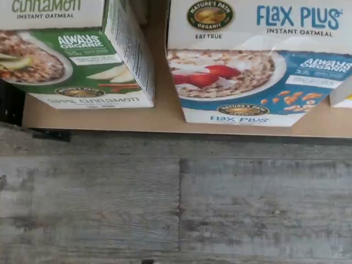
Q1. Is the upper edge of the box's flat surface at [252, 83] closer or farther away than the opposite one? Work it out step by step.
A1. Normal (right, down, forward): (-0.09, 0.97, -0.23)
Result: closer

